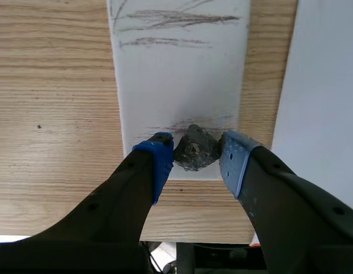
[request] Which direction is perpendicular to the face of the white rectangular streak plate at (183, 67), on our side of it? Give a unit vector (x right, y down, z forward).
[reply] x=-0.04, y=0.43, z=-0.90
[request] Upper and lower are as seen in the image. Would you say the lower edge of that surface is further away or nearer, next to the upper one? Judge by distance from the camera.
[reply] further away
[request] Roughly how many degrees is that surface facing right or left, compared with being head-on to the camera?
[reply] 1 degree left
